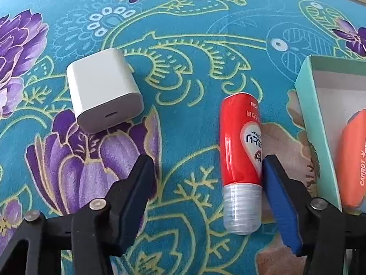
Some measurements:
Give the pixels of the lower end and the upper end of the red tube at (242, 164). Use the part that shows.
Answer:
(242, 235) and (240, 92)
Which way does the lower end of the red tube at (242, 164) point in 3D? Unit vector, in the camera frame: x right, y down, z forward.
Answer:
x=-0.06, y=0.96, z=-0.27
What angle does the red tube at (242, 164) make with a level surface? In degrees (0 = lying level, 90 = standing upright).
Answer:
10 deg
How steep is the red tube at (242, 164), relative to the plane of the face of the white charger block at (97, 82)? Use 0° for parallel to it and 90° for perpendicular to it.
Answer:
9 deg
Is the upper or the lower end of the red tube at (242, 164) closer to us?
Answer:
The lower end
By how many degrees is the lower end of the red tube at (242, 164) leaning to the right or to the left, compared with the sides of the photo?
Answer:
To the right by 1 deg
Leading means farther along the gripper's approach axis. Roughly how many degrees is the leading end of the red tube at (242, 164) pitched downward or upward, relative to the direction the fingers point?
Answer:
Upward by 50 deg
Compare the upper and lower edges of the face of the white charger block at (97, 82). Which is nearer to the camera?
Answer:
The lower edge
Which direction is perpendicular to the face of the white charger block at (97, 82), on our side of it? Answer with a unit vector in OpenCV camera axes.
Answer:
x=0.00, y=-0.42, z=-0.91
